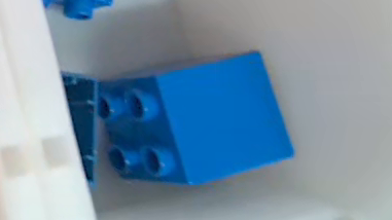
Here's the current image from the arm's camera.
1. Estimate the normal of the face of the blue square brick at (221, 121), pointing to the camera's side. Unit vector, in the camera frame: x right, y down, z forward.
x=0.63, y=-0.07, z=-0.77
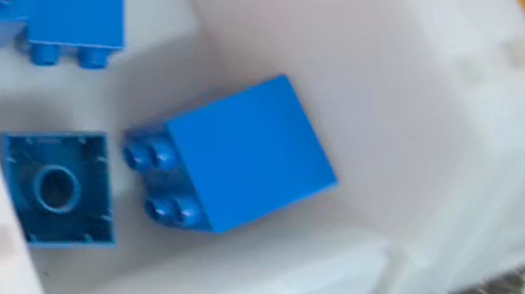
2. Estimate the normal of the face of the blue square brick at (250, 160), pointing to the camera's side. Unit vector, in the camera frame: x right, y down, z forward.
x=0.51, y=-0.08, z=-0.86
